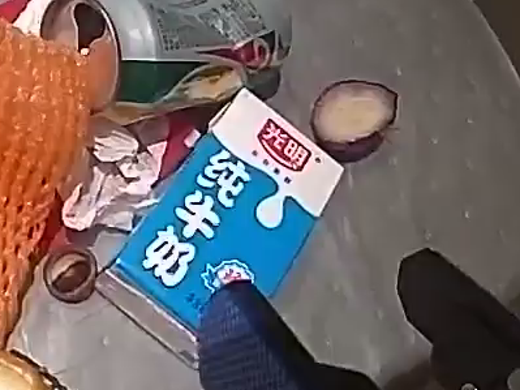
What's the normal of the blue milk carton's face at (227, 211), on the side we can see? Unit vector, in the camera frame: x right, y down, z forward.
[0.42, -0.32, -0.85]
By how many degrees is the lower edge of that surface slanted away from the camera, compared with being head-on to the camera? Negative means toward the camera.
-19
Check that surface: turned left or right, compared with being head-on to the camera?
right
